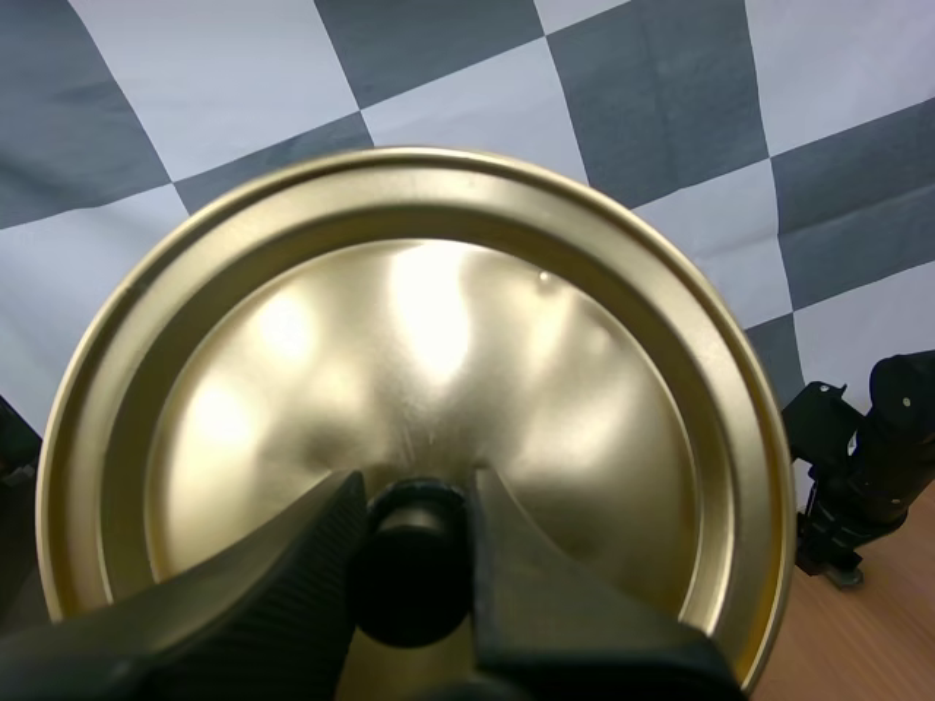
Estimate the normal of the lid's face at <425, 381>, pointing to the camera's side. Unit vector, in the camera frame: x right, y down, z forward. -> (-0.01, -0.03, -1.00)
